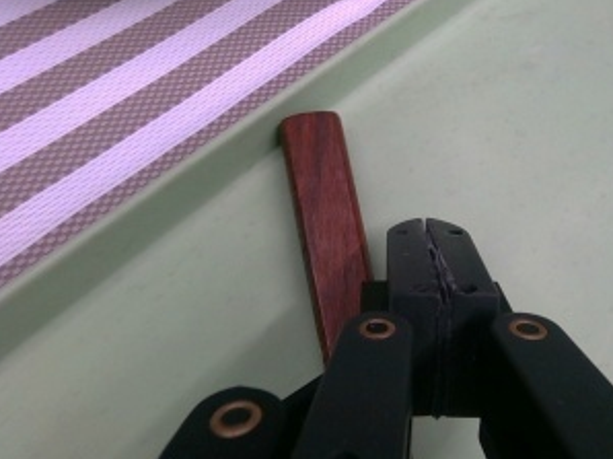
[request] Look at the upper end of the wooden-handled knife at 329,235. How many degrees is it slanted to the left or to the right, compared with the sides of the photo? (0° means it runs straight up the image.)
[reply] 7 degrees to the left
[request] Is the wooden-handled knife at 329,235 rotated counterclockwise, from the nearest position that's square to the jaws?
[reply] yes
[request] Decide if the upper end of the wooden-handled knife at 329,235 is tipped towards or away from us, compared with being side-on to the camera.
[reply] away from us
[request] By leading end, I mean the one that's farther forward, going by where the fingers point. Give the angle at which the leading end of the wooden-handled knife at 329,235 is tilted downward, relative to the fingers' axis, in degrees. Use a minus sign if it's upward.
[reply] -54
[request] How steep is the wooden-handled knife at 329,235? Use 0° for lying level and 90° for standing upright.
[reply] 5 degrees
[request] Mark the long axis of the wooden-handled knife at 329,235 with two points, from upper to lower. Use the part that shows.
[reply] 315,111 and 344,357
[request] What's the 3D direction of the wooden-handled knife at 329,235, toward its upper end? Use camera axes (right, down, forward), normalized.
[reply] x=-0.09, y=-0.94, z=0.34
